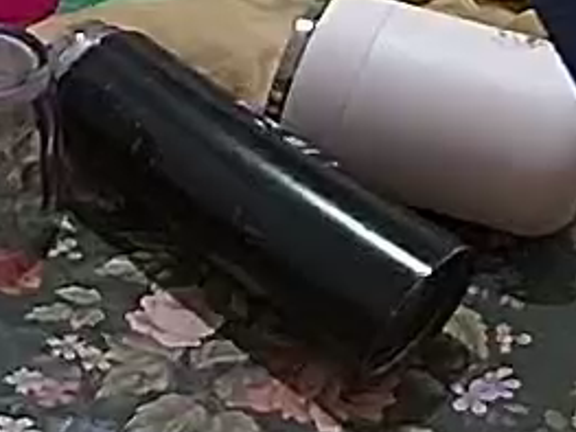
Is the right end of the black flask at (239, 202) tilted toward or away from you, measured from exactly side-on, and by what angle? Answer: toward by 29°
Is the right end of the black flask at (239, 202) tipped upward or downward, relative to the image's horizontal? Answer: down
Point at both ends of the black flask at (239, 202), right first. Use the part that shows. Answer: (435, 341) and (47, 53)
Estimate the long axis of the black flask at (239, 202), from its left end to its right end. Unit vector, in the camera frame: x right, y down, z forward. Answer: x=0.71, y=0.55, z=-0.43
